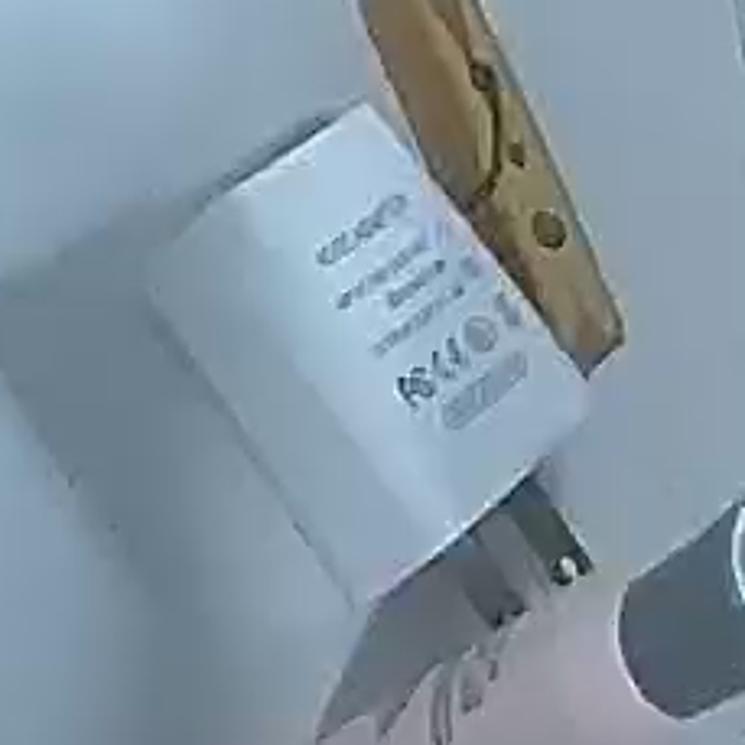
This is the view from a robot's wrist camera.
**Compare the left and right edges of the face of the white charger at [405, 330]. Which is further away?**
right

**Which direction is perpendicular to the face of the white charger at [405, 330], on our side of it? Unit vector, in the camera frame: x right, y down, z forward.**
(0.50, -0.43, -0.75)

